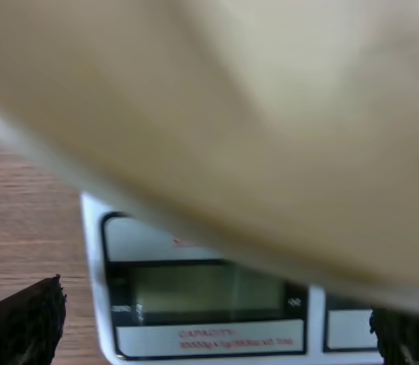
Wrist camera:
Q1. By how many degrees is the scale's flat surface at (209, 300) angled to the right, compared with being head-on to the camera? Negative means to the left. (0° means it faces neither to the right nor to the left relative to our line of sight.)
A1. -1

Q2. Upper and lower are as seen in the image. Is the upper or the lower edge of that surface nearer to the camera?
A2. upper

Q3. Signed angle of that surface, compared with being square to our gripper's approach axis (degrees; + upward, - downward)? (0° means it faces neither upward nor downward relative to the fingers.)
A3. 14

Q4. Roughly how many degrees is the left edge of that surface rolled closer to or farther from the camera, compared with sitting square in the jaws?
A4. closer by 2°

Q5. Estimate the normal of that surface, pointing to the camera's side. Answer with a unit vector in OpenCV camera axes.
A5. (-0.02, 0.21, -0.98)

